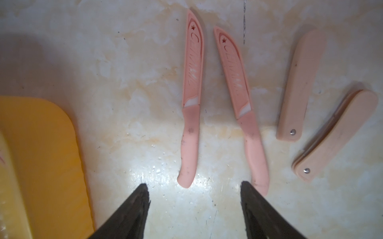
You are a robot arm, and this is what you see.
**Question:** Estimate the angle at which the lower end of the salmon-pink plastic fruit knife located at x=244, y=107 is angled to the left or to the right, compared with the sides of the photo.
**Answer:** right by 14°

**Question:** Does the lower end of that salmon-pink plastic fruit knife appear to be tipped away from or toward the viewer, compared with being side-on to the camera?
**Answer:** away

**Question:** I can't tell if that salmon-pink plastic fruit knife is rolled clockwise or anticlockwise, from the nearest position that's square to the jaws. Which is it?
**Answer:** anticlockwise

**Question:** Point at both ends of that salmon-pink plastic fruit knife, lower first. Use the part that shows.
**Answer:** x=265, y=195 and x=223, y=22

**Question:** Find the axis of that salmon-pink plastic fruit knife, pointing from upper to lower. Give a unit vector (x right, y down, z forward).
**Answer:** (0.29, 0.95, 0.11)

